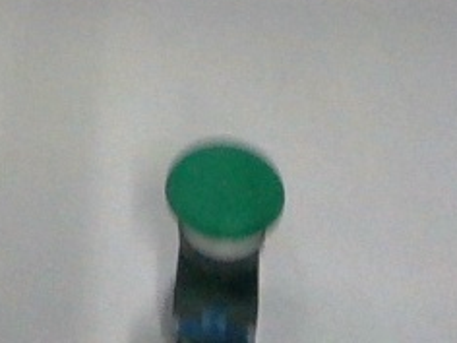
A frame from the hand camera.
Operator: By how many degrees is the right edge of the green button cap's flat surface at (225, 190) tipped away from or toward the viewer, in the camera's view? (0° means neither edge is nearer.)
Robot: 3° away.
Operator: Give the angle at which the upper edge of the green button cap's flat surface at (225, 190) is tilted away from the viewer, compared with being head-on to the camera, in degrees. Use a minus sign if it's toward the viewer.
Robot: 38
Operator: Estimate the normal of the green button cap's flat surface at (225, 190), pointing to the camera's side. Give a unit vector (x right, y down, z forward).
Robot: [0.05, -0.63, -0.78]
